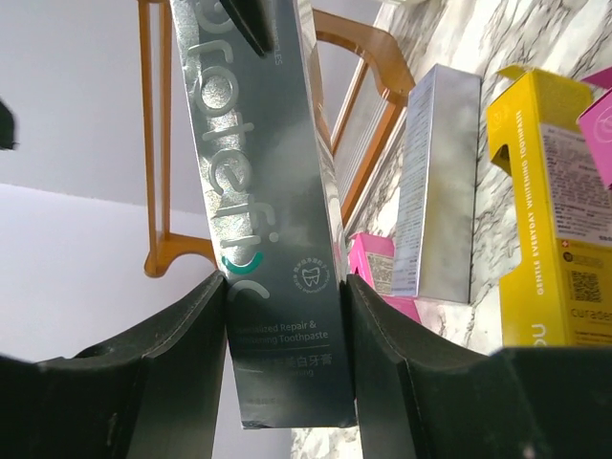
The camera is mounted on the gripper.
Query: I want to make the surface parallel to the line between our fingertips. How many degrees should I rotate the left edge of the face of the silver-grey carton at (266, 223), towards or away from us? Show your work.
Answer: Normal (right, down, forward): x=-0.16, y=0.05, z=-0.99
Line between the fingertips: x=1.00, y=0.00, z=-0.01
Result: turn it towards us by 9°
